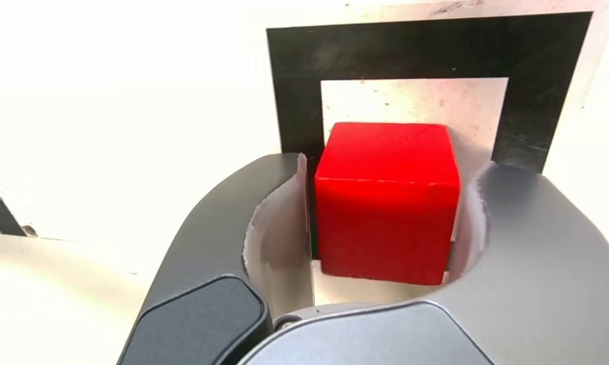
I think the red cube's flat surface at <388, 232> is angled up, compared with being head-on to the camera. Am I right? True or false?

false

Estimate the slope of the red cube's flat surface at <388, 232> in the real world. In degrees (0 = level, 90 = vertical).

5°

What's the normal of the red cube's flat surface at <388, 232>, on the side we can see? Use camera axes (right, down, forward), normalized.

(-0.24, 0.47, -0.85)

